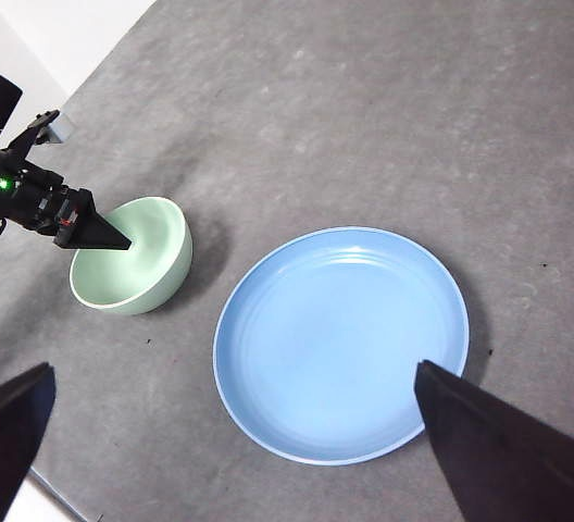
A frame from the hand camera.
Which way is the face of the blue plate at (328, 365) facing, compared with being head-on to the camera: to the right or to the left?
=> left
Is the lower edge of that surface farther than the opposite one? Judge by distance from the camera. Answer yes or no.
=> no
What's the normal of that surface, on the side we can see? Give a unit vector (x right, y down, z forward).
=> x=-0.28, y=-0.55, z=-0.79
